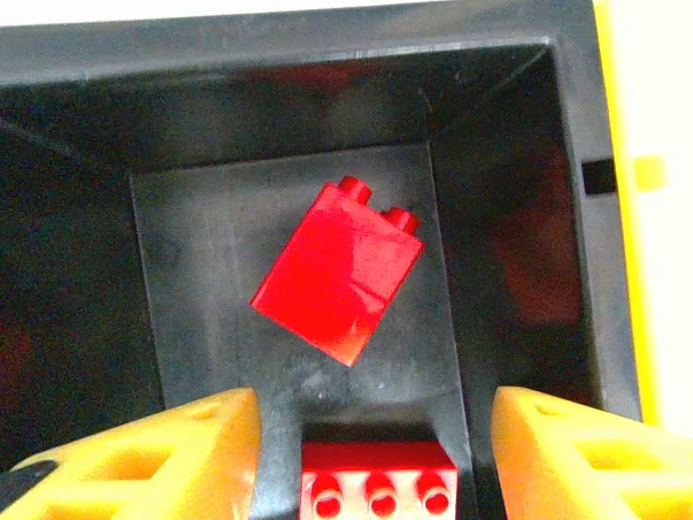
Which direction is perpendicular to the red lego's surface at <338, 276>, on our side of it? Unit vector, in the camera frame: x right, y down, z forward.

x=0.08, y=0.03, z=-1.00

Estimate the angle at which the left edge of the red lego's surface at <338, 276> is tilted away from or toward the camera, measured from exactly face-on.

toward the camera by 4 degrees

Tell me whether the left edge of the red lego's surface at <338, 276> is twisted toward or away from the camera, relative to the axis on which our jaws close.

toward the camera

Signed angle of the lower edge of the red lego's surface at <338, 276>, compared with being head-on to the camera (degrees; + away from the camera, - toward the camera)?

4

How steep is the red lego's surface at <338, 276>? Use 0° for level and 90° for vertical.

2 degrees

